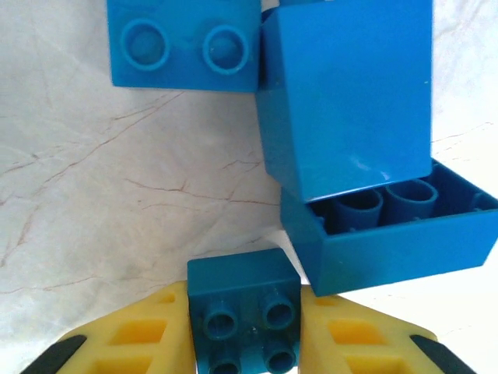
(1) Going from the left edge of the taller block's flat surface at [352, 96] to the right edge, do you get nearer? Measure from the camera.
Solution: no
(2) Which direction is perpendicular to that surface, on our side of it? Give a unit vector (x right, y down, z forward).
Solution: [0.18, 0.26, -0.95]
